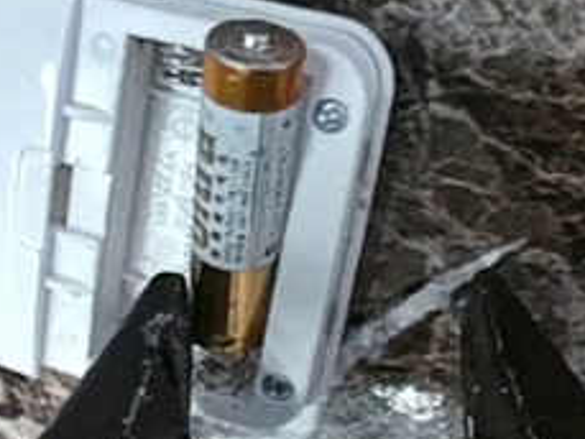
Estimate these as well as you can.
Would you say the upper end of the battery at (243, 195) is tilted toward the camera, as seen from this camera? Yes
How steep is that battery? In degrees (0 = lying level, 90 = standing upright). 12 degrees
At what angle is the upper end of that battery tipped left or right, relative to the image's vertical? Right by 5 degrees
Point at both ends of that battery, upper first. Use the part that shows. (259, 20) and (229, 371)
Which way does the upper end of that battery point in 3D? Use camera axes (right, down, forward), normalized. [0.10, -0.80, -0.59]
